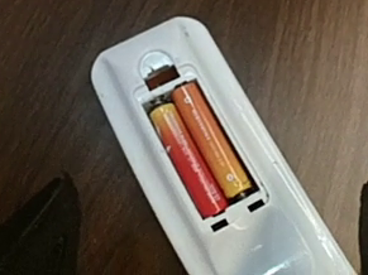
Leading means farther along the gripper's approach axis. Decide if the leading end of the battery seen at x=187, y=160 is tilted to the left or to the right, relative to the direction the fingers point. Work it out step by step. Ends: upper x=159, y=106; lower x=216, y=213
Axis, lower to upper (right, down, forward): [-0.45, -0.88, 0.18]
Fingers: [0.07, -0.70, 0.71]
Result: to the left
